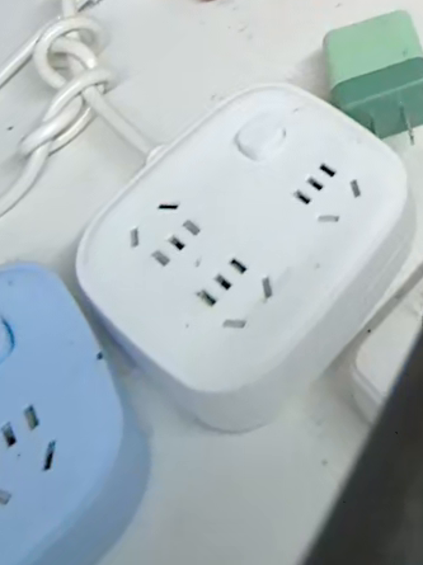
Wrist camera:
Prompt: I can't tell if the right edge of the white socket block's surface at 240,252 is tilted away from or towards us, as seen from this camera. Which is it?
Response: Towards.

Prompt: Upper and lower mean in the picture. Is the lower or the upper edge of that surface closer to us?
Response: Lower.

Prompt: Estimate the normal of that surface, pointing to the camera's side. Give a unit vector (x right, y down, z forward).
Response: (-0.28, -0.50, -0.82)

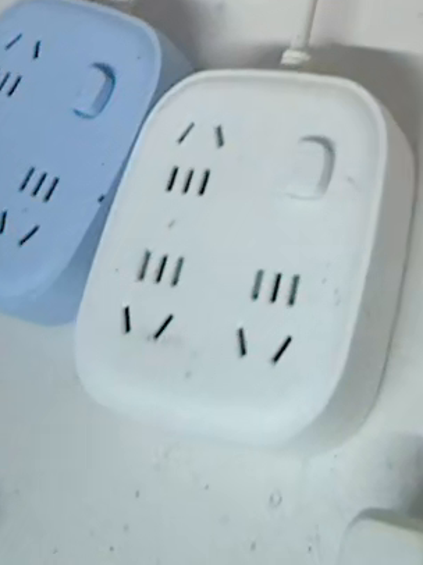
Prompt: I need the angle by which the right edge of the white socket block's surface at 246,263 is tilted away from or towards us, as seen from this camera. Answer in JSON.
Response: {"direction": "towards", "degrees": 29}

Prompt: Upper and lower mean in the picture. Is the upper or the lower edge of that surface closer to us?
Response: Lower.

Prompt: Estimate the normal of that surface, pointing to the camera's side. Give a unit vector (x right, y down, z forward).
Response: (-0.50, -0.25, -0.83)

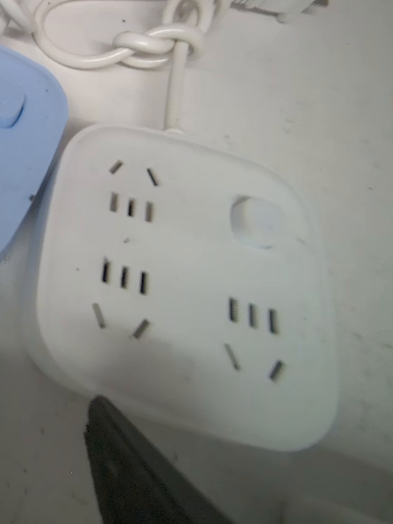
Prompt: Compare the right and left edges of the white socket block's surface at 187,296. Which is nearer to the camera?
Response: Left.

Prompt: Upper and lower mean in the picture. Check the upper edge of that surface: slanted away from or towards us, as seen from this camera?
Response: Away.

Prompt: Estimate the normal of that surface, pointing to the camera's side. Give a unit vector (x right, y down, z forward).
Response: (0.58, -0.28, -0.77)

